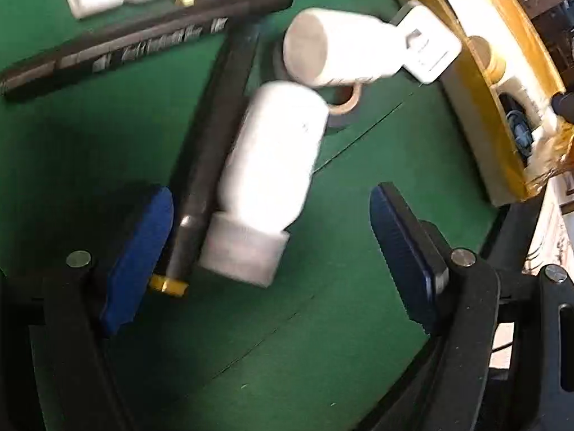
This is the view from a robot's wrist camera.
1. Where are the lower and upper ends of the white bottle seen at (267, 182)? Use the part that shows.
(236, 281) and (296, 83)
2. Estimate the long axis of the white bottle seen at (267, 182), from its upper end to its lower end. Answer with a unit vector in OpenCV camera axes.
x=-0.27, y=0.96, z=-0.09
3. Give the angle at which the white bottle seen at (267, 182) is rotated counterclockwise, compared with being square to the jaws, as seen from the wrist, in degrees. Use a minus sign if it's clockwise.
-21
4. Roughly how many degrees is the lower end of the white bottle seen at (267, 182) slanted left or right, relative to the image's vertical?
17 degrees left
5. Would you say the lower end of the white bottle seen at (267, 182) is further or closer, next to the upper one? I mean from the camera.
Closer
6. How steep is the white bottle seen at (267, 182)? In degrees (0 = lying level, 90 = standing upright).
9 degrees
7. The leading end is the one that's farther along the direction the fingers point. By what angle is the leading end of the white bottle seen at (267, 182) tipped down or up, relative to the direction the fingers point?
51 degrees up
